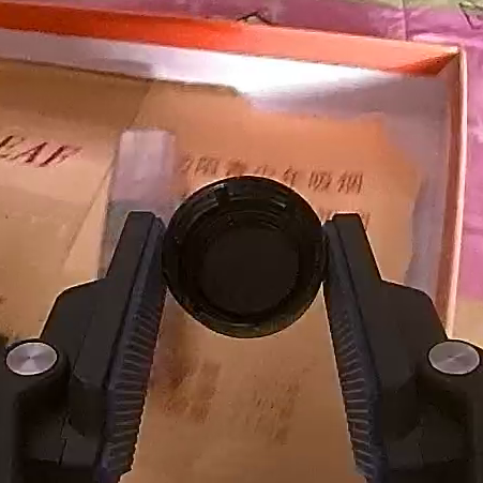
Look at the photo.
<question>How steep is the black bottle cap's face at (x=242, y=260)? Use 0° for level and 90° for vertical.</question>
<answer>25 degrees</answer>
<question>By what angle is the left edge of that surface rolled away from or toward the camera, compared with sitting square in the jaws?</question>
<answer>away from the camera by 5 degrees</answer>
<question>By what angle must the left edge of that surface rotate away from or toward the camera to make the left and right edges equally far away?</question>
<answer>turn it toward the camera by 6 degrees</answer>
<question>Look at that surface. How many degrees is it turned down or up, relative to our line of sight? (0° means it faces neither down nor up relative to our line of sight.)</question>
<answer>up by 3 degrees</answer>
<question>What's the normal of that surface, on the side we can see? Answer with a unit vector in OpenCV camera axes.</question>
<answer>(-0.10, -0.08, -0.99)</answer>
